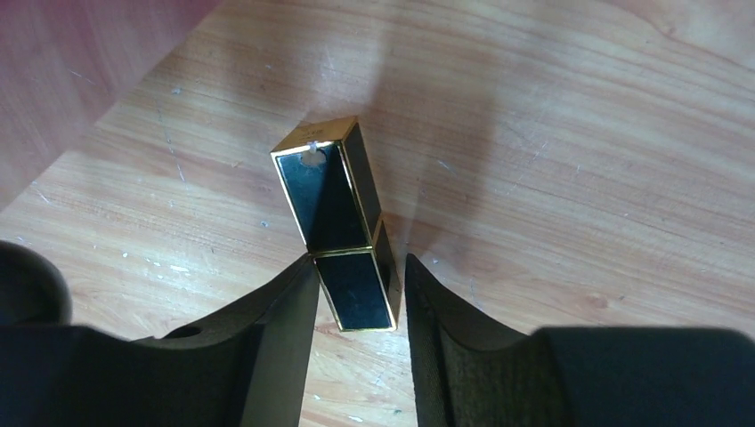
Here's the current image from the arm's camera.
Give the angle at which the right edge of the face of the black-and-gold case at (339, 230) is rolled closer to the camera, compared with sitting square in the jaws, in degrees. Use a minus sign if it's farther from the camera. 8
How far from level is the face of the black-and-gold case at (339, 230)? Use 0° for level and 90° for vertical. 1 deg.
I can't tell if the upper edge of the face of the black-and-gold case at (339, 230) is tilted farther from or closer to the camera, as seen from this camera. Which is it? Closer.
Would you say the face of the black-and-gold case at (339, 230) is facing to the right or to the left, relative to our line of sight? Left.
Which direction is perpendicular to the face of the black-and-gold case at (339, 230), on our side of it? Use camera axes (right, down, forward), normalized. x=-0.14, y=0.50, z=-0.86
